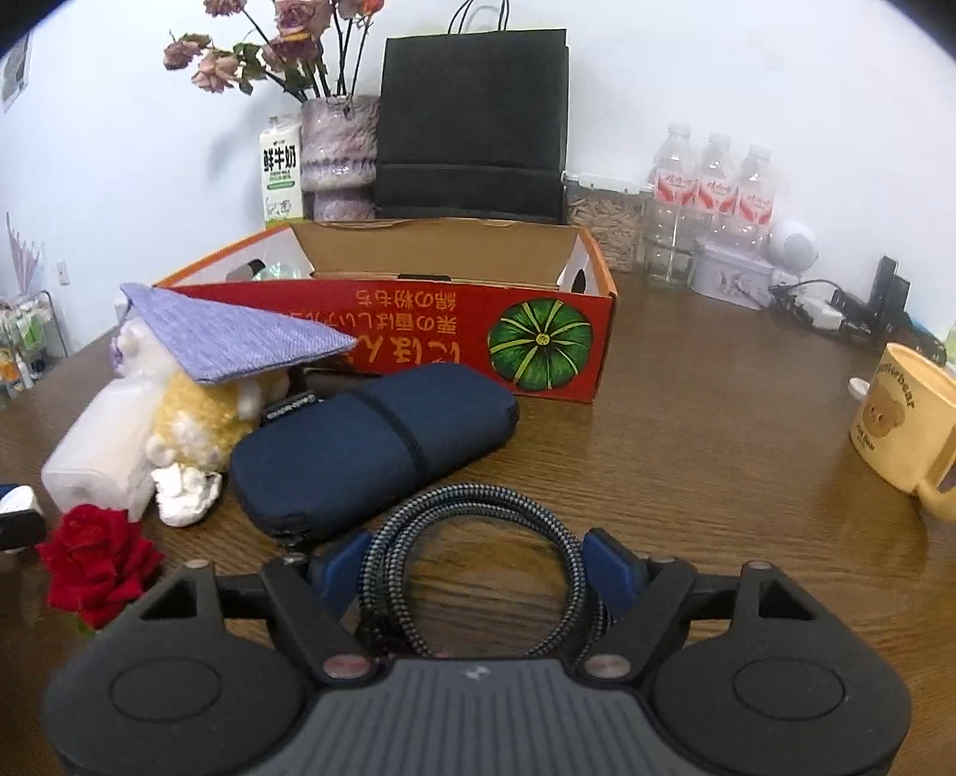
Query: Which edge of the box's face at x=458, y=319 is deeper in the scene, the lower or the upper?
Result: The lower edge.
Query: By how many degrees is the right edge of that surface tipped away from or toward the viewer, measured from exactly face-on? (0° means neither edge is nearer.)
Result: Toward the viewer by 11 degrees.
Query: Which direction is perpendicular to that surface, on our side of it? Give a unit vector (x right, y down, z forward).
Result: [-0.13, 0.53, -0.84]
